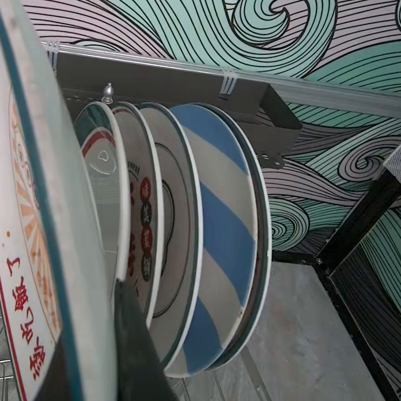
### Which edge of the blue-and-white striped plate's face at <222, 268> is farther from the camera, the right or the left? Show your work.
Normal (right, down, forward): [-0.78, -0.19, -0.60]
Result: the left edge

